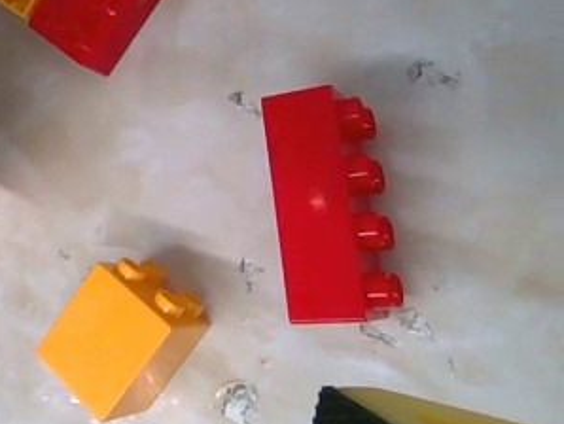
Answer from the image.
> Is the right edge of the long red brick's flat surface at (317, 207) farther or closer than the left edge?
Closer
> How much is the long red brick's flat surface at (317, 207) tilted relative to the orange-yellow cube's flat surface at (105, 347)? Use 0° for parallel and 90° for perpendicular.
0 degrees
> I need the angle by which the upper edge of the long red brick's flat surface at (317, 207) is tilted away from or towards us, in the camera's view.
Away from us by 5 degrees
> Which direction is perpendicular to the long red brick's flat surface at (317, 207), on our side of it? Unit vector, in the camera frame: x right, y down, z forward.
x=-0.27, y=-0.08, z=-0.96
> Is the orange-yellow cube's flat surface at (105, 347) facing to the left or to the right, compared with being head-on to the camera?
To the left
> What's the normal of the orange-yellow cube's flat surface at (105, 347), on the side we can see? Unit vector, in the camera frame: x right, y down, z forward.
x=-0.26, y=-0.07, z=-0.96
